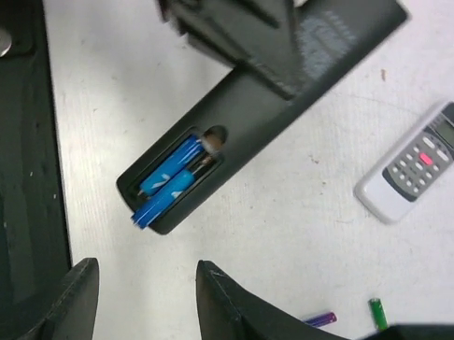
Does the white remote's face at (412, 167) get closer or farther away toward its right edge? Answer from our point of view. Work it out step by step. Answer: Normal (right, down, forward): [0.13, -0.12, -0.98]
Result: farther away
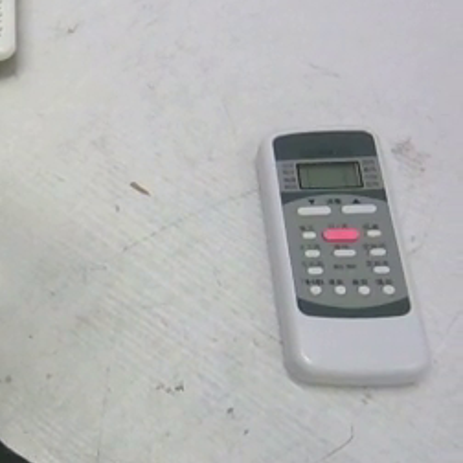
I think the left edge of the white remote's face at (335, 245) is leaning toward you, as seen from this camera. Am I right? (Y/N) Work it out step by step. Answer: Normal (right, down, forward): [0.16, -0.52, -0.84]
Result: Y
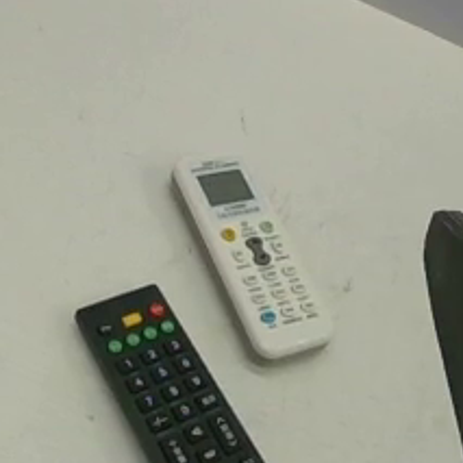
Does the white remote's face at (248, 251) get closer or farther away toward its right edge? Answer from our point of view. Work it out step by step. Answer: Normal (right, down, forward): [0.28, -0.59, -0.76]
Result: farther away
